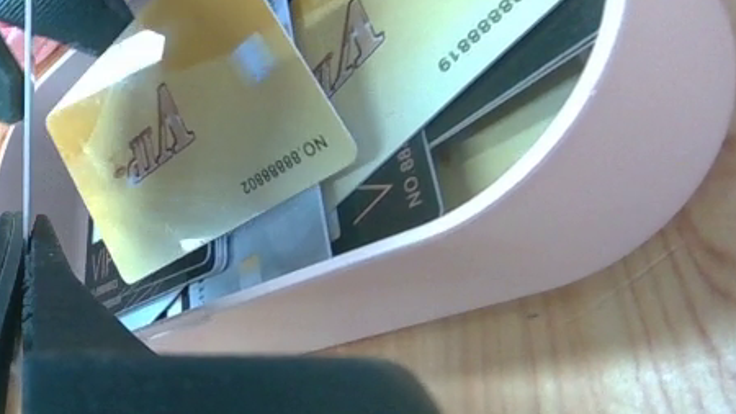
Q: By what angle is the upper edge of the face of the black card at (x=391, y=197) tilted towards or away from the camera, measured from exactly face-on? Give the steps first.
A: Normal (right, down, forward): x=-0.63, y=-0.21, z=-0.75
Result: Away by 16 degrees.
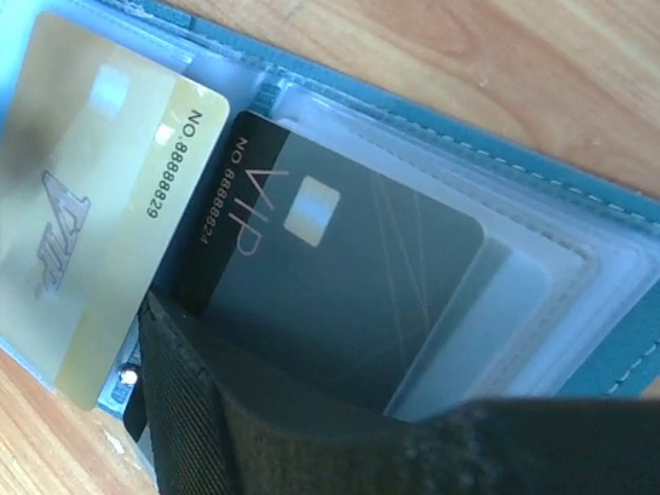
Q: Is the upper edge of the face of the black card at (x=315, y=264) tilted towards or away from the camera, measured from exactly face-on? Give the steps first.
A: Normal (right, down, forward): x=-0.24, y=0.20, z=-0.95
Result: Towards.
